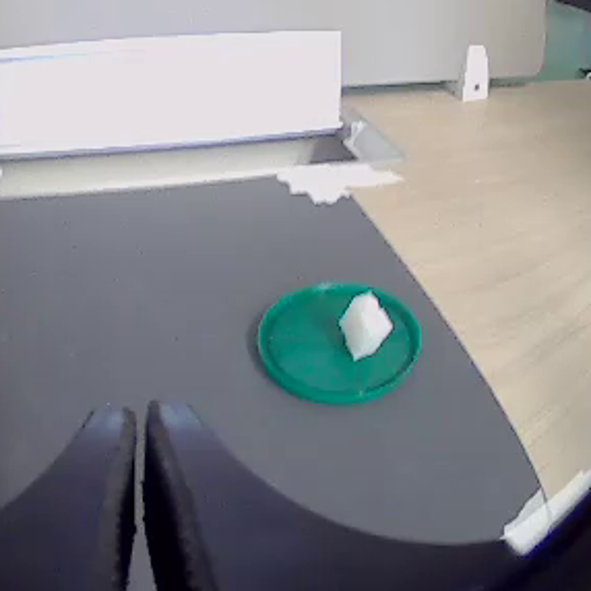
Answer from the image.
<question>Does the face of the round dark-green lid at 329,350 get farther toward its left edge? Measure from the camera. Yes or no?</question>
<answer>no</answer>
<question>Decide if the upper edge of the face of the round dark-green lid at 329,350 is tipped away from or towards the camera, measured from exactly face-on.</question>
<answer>away from the camera</answer>
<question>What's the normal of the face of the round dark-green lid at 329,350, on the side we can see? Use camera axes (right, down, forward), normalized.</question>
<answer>(0.10, -0.74, -0.66)</answer>
